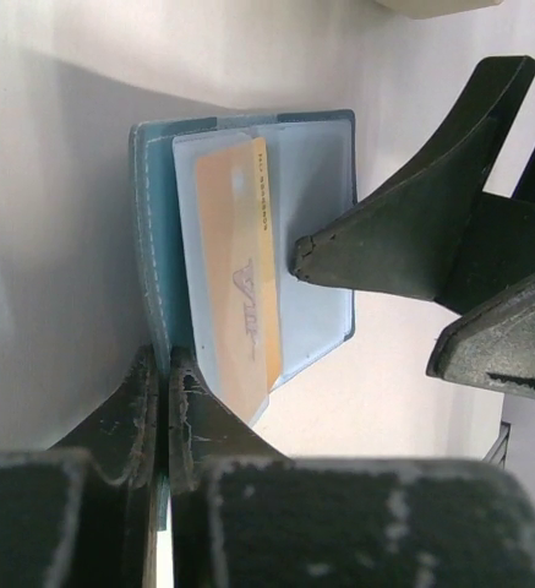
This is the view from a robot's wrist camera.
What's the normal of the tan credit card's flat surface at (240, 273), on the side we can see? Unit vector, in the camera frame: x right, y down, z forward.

x=0.91, y=0.04, z=-0.40

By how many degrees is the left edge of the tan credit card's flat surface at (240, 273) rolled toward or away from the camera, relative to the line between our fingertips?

56 degrees toward.

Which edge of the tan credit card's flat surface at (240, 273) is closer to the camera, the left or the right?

Left.

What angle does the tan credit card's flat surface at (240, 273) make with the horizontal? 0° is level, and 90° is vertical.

8 degrees.

